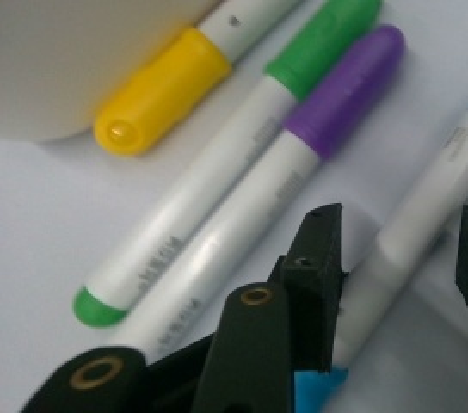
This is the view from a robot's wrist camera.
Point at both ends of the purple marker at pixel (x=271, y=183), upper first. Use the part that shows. (x=398, y=29) and (x=130, y=355)
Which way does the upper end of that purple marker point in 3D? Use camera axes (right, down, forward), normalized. (0.61, -0.78, -0.09)
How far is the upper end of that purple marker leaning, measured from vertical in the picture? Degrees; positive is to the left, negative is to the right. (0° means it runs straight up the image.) -39
